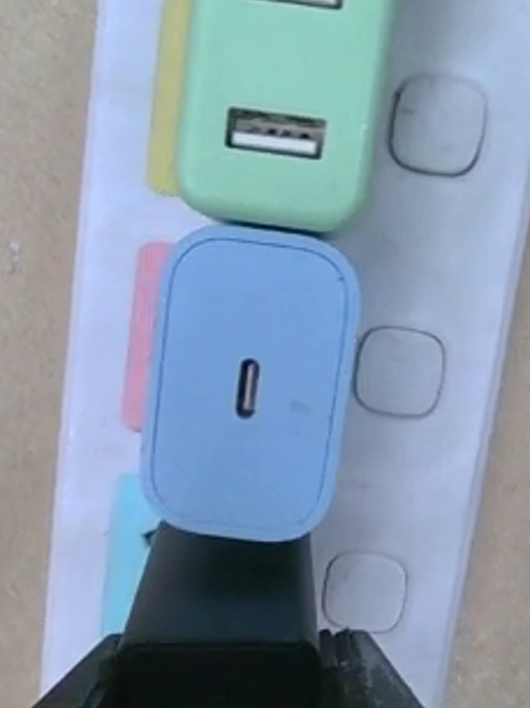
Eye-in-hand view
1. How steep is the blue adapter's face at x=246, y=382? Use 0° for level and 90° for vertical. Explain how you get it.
Normal (right, down, forward): (-0.03, 0.10, -0.99)
Up: (-0.07, 0.10, -0.99)
Result: 3°.
